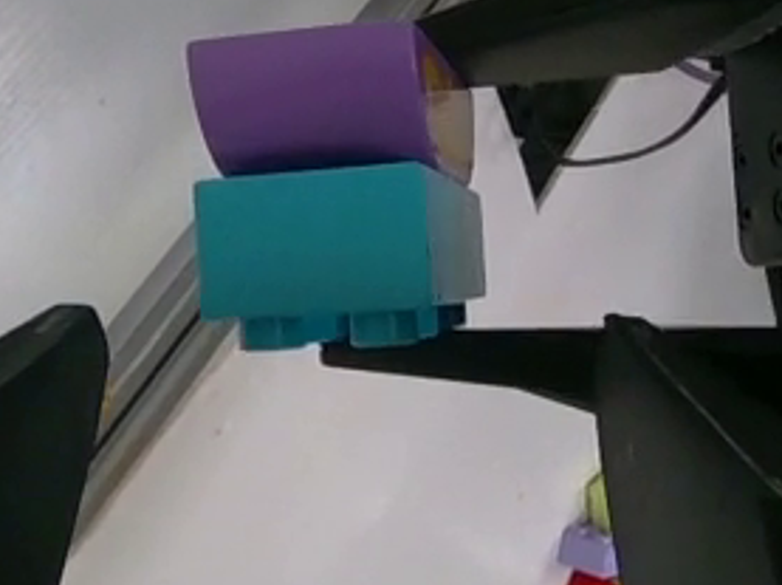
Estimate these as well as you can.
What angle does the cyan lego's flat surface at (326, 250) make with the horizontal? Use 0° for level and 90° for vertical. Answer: 64°
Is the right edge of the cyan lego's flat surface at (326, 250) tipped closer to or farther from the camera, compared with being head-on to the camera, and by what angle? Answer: 14° closer to the camera
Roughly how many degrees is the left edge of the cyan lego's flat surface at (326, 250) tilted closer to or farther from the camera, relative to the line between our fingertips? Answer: 11° farther from the camera
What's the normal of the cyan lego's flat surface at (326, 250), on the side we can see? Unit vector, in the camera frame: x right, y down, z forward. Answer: [-0.18, 0.03, -0.98]
